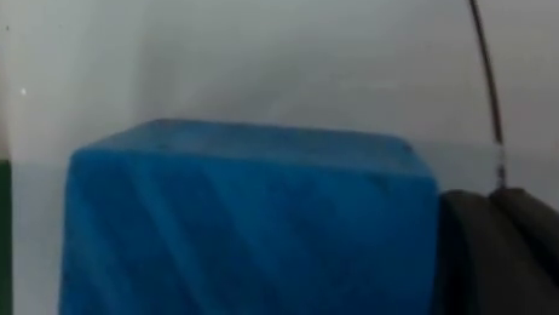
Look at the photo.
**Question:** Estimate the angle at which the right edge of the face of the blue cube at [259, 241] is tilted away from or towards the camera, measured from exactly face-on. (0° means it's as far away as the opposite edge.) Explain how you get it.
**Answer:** Normal (right, down, forward): [-0.04, 0.08, -1.00]
Result: 4° towards.

